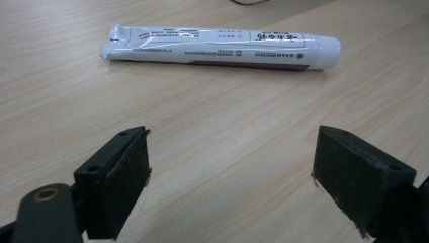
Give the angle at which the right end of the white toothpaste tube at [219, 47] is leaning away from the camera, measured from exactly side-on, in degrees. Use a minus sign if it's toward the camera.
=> -1
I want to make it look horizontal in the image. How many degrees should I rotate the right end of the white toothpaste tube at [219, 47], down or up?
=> Turn it up by 4 degrees
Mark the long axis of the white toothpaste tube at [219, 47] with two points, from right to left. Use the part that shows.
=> [338, 55] and [100, 39]
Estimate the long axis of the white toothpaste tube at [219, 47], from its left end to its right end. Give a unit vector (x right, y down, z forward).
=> (1.00, 0.07, -0.01)
